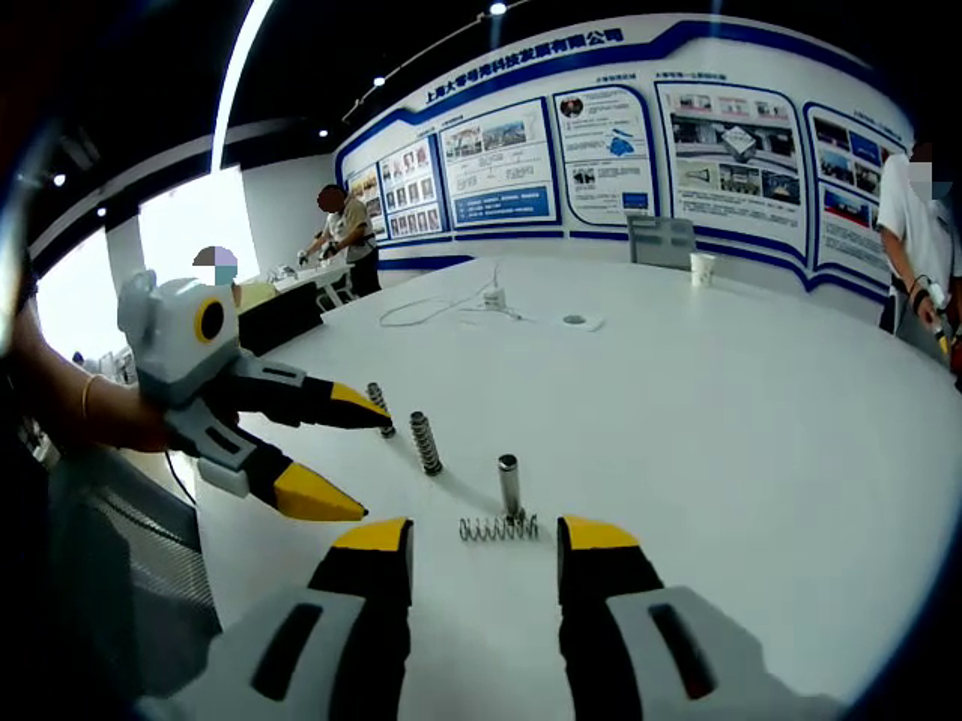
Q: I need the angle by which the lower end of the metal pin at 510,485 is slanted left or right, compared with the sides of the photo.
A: 6 deg right.
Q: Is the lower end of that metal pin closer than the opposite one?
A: No.
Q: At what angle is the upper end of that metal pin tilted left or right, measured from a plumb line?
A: 0 deg.
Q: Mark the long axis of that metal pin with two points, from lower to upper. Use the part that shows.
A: 514,517 and 507,454
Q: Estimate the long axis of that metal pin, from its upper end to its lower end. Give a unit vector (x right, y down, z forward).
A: (0.13, 0.88, 0.45)
